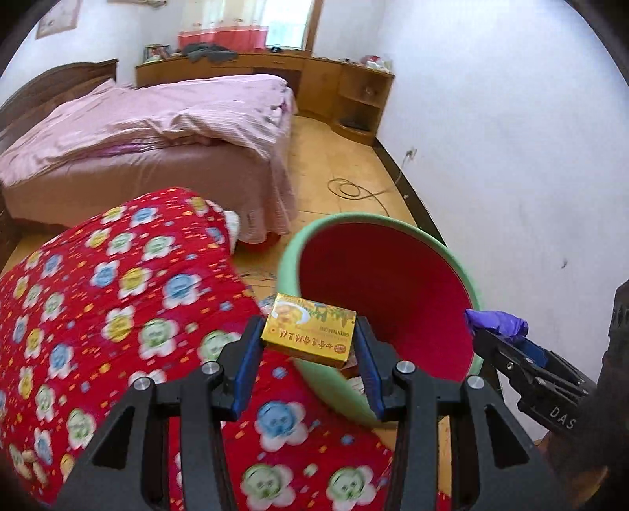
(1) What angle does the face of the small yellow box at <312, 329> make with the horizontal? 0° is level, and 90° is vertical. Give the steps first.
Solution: Normal (right, down, forward): (0.04, -0.64, -0.77)
Up: (0.16, -0.69, -0.71)
Result: 8 deg
